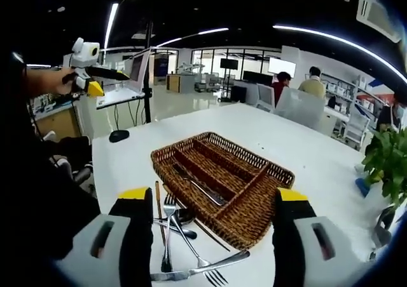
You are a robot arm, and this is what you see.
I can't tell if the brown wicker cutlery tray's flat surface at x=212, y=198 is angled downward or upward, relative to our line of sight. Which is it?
Up
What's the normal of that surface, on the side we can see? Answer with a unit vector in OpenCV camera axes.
[0.06, -0.84, -0.53]
